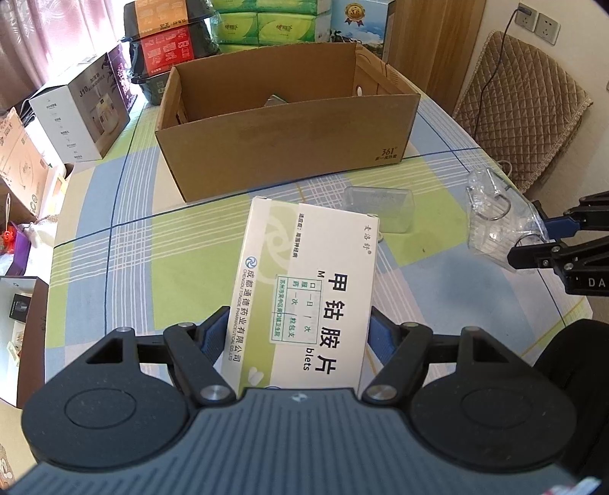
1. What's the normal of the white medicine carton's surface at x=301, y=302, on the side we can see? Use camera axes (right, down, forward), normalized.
(0.07, -0.25, -0.97)
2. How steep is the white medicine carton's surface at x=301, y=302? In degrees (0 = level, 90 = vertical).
17°.
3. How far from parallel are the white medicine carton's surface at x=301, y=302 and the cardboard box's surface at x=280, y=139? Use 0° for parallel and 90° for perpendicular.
75°.
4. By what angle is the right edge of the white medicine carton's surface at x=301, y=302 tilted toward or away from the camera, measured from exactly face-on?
Away from the camera by 3°.
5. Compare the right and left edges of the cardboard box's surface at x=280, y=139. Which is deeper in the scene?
The right edge.
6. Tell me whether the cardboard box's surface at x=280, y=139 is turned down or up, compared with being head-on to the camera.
Down.
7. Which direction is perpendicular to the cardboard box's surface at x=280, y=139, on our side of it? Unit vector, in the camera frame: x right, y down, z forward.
(0.26, 0.84, -0.47)
